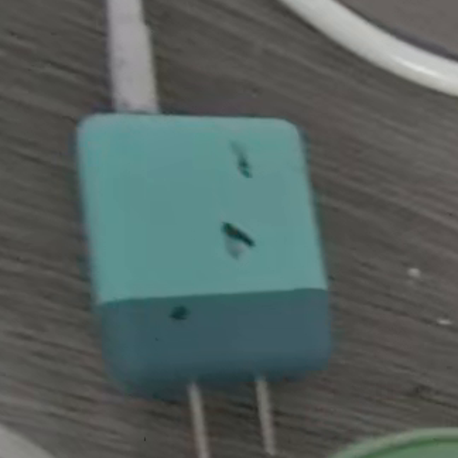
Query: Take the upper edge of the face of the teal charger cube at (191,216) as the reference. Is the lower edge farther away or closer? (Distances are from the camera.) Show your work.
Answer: Normal (right, down, forward): (0.22, -0.24, -0.95)
Result: Closer
